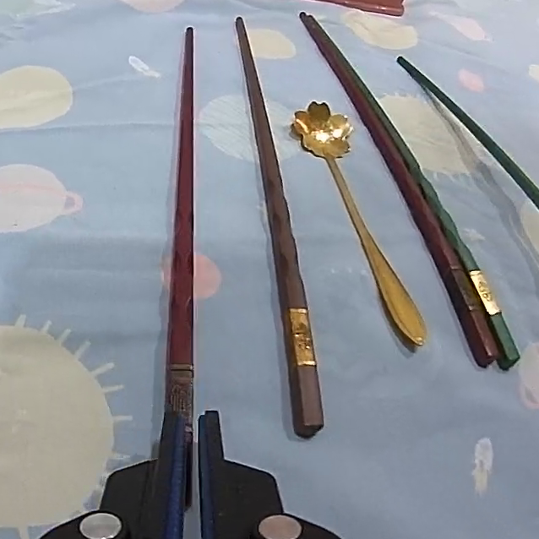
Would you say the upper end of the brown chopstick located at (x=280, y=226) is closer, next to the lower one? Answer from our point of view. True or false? False.
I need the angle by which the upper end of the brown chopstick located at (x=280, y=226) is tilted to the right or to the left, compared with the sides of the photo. Left by 10 degrees.
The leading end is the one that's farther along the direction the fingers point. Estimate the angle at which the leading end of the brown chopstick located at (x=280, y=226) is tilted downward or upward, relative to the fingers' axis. Up by 40 degrees.
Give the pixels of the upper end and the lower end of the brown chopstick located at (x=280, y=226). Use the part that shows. (x=238, y=18) and (x=310, y=436)
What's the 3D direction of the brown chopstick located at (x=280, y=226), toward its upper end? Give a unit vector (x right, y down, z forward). [-0.11, -0.80, 0.59]
